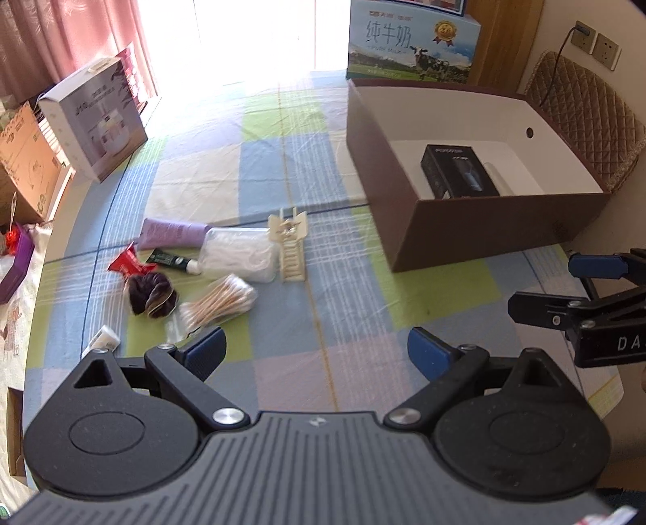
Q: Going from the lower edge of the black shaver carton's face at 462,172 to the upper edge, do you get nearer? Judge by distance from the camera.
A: No
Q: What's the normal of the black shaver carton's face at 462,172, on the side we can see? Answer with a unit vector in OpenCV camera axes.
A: [0.01, -0.52, -0.85]
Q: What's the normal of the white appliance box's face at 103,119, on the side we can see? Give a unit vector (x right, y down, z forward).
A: [0.90, 0.39, -0.19]
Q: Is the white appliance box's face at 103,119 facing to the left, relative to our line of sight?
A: No
